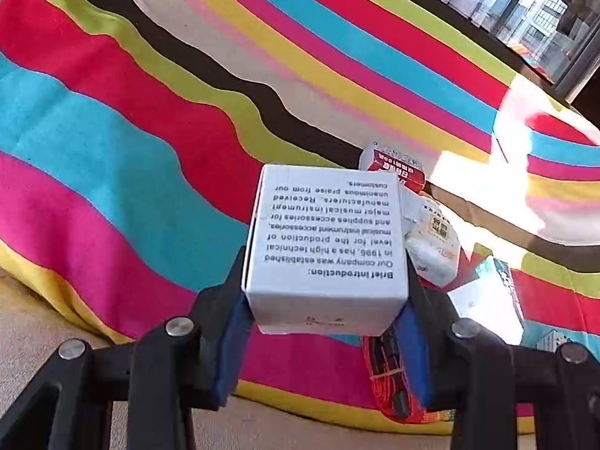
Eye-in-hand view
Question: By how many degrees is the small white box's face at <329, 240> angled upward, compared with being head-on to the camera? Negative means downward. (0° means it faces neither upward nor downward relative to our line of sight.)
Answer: 25

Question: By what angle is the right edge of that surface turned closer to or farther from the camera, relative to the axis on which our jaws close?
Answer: 0 deg

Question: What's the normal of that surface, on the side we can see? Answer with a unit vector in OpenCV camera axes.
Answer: (-0.04, -0.46, -0.89)

